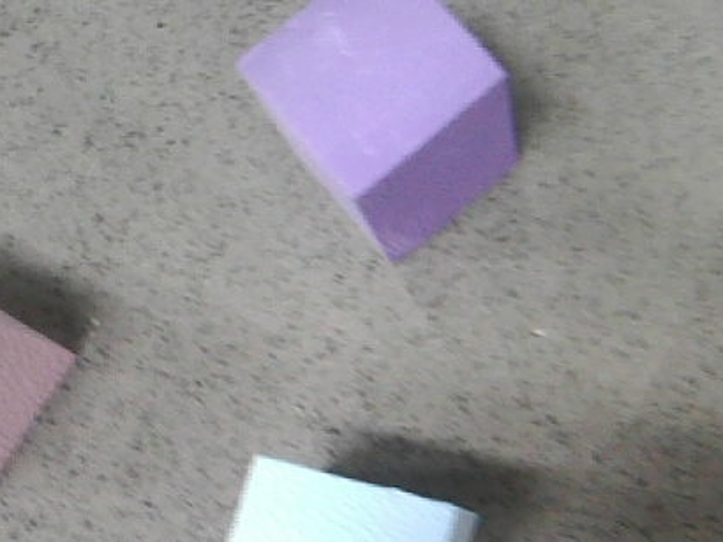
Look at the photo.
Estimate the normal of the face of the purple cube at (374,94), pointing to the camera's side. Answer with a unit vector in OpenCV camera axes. [-0.22, -0.31, -0.92]
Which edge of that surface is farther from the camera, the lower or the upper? Upper.
